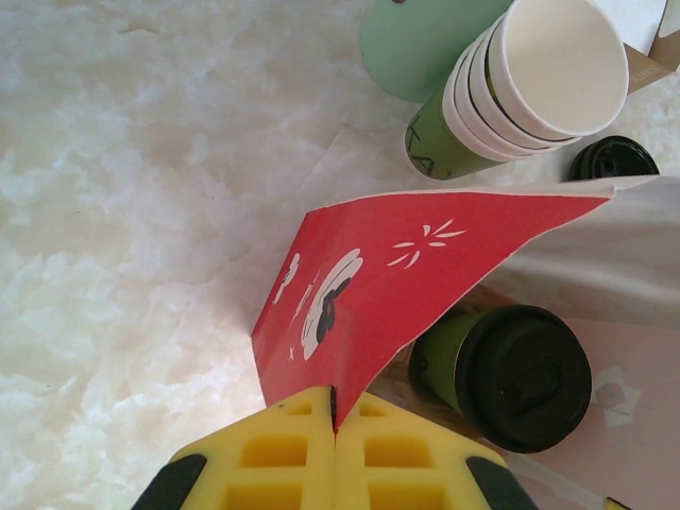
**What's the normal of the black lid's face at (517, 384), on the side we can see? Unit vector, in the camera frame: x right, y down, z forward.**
(0.14, -0.07, -0.99)

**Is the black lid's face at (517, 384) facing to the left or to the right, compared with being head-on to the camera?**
Right.

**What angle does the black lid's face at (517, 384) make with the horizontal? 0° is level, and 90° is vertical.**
8 degrees.

